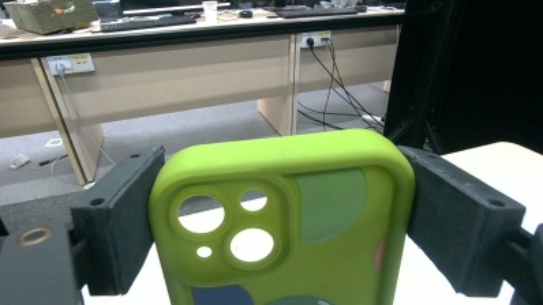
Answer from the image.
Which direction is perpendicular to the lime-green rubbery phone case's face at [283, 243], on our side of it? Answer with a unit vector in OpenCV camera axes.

[0.11, 0.33, -0.94]

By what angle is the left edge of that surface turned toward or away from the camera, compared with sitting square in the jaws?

toward the camera by 3 degrees

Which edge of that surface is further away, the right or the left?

the right edge

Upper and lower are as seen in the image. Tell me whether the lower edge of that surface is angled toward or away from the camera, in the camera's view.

away from the camera

